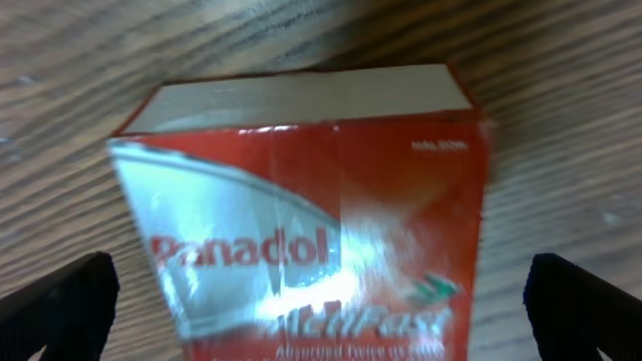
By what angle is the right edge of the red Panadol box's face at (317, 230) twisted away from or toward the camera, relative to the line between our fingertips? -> Toward the camera by 3°
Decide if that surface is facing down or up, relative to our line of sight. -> Down
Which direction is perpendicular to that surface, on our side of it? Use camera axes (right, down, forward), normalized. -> x=-0.05, y=0.49, z=-0.87
